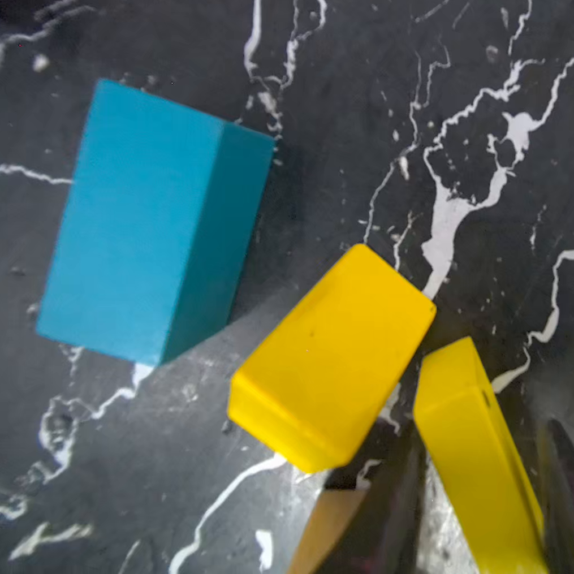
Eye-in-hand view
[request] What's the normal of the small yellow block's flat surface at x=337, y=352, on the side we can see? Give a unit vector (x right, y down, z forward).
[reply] x=0.12, y=-0.35, z=-0.93
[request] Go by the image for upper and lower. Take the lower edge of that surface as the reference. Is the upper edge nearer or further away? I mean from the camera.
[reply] further away
